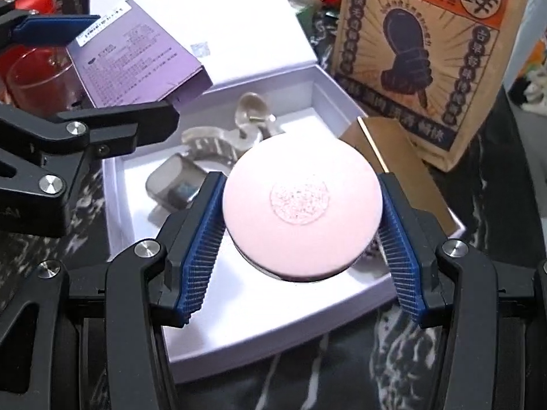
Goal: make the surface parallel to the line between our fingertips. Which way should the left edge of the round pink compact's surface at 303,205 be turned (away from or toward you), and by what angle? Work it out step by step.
Normal (right, down, forward): [-0.10, -0.34, -0.94]
Line between the fingertips: [1.00, 0.02, -0.08]
Result: turn it toward me by 2°
